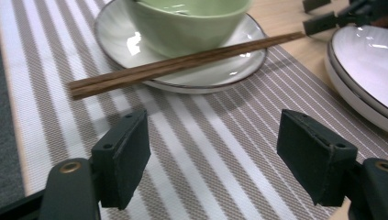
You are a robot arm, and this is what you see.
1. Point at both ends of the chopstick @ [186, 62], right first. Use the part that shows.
[304, 33] and [70, 91]
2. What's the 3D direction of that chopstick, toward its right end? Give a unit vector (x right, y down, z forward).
x=0.85, y=-0.32, z=0.42
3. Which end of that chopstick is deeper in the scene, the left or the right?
the right end
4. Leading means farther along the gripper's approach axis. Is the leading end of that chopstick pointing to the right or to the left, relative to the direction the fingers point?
to the right
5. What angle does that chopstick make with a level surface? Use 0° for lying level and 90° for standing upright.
2°
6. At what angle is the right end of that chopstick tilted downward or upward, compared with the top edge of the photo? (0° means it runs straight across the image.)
upward by 14°
